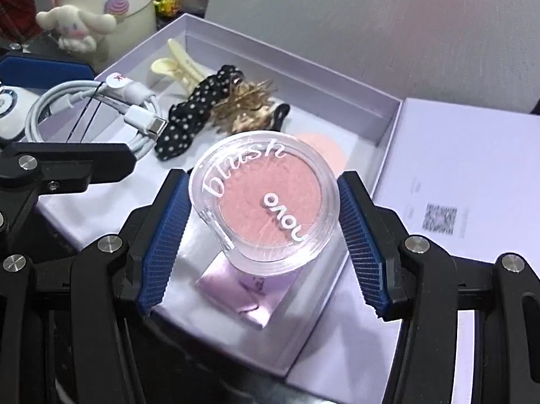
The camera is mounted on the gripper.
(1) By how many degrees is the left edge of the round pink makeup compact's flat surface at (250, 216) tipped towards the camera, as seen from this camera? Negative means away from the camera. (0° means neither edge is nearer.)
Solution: -5
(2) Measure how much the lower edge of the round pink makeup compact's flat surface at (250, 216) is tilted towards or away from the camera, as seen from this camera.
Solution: 15° towards
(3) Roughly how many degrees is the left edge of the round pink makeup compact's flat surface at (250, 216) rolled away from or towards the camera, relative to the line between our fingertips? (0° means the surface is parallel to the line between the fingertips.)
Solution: 2° away
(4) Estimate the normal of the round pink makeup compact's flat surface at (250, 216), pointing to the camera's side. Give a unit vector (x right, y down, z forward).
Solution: [-0.03, -0.29, -0.96]
